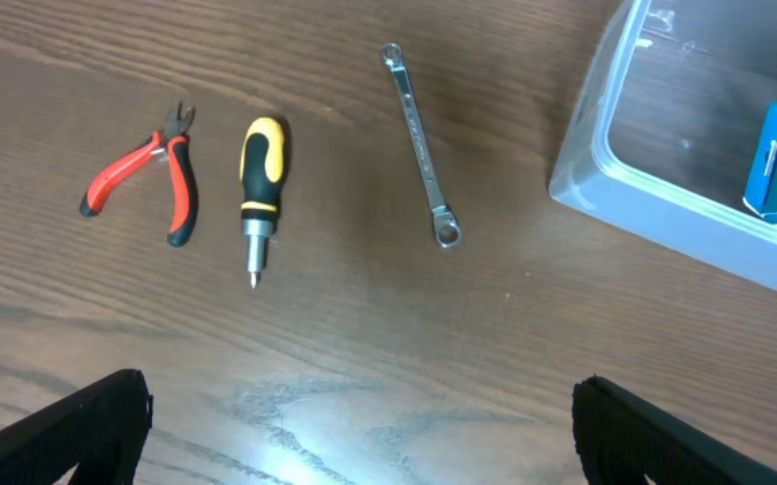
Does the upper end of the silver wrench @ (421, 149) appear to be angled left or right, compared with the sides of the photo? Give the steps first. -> Ends: upper (391, 43); lower (450, 247)
Result: Left.
